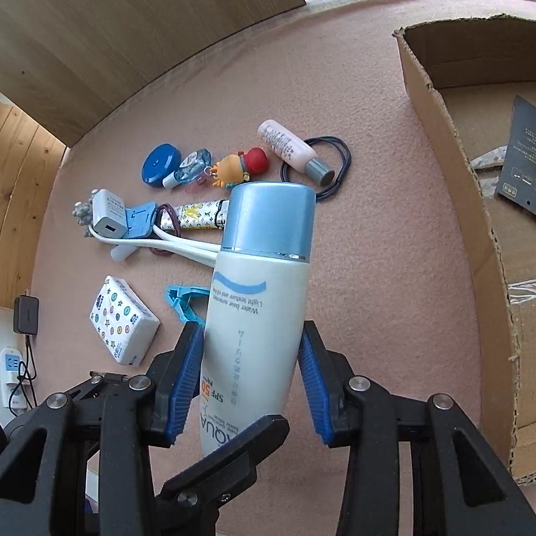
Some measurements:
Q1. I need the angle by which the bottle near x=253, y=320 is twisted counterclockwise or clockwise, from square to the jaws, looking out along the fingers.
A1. 10 degrees clockwise.

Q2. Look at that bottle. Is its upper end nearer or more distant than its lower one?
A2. Nearer.

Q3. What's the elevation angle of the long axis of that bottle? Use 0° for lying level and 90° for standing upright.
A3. 13 degrees.

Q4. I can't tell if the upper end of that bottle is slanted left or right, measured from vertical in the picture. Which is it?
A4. Right.

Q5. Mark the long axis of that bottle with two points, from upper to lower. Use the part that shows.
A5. x=279, y=180 and x=223, y=458

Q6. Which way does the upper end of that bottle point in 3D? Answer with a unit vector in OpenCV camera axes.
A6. (0.19, -0.98, -0.11)

